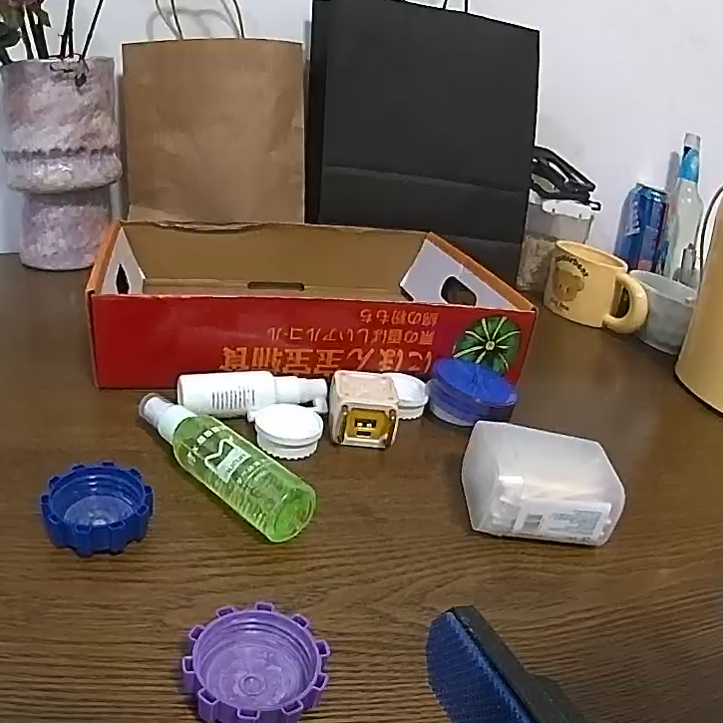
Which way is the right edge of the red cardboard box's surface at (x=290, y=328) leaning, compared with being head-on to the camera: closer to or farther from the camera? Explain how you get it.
Normal (right, down, forward): (0.27, 0.49, -0.83)
Result: Farther
